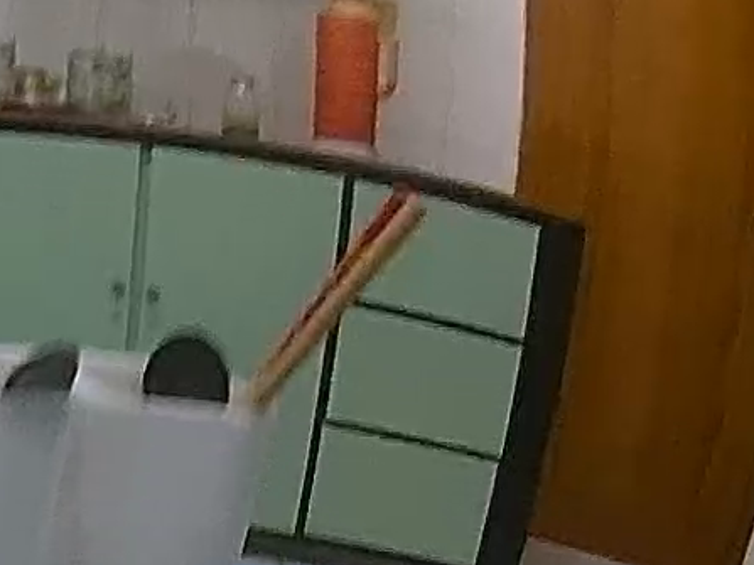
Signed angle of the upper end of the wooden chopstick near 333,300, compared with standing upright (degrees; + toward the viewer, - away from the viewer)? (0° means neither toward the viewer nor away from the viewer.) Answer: 10
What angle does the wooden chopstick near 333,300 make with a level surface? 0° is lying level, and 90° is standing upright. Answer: 59°
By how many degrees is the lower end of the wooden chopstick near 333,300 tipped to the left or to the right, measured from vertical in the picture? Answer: left by 39°
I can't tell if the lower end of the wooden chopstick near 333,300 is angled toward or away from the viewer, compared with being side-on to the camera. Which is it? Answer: away
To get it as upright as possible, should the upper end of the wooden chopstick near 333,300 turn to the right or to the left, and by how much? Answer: turn it left by 30°
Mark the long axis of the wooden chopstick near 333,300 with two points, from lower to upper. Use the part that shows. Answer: 247,406 and 417,194
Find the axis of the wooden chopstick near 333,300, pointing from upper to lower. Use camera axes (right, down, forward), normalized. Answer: [-0.63, 0.75, 0.19]
